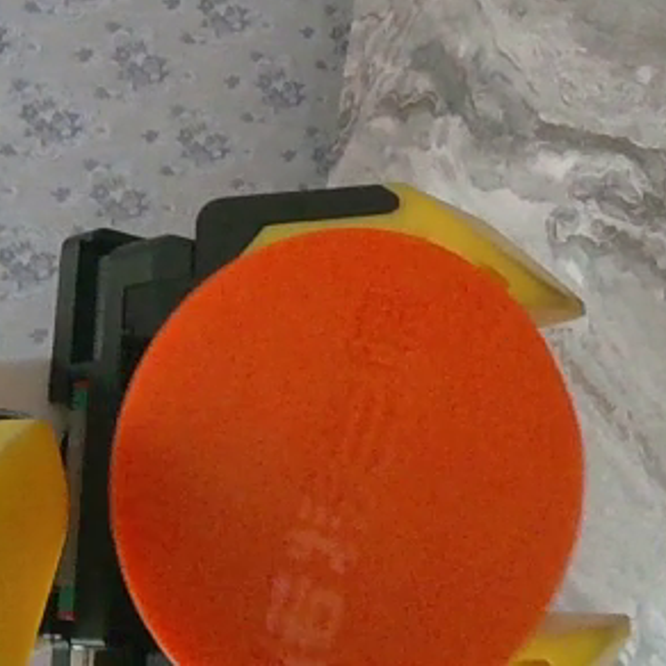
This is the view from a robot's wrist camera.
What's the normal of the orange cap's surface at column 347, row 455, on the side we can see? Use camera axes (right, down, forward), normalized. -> [-0.01, -0.06, -1.00]
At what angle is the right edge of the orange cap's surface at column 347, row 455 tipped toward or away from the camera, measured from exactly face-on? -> Away from the camera by 1°.
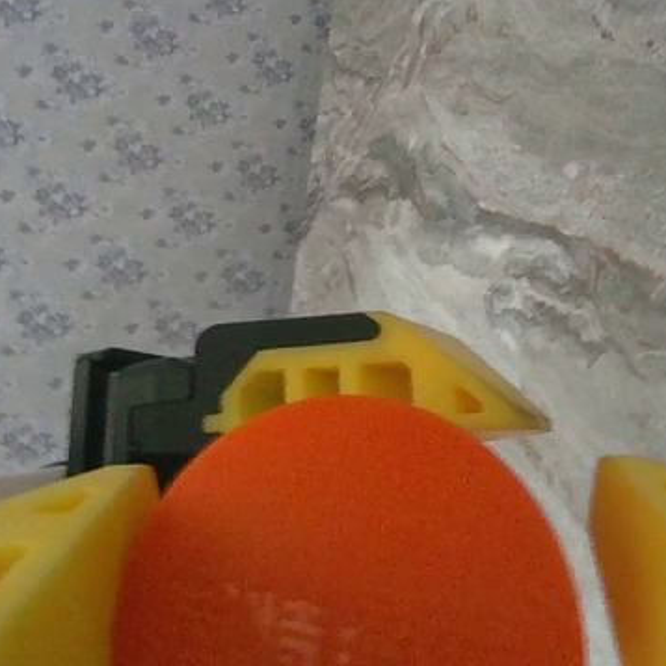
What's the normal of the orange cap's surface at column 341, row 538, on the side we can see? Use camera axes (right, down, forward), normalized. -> [-0.18, -0.32, -0.93]
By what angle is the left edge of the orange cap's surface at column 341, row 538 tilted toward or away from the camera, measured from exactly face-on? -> Away from the camera by 10°.
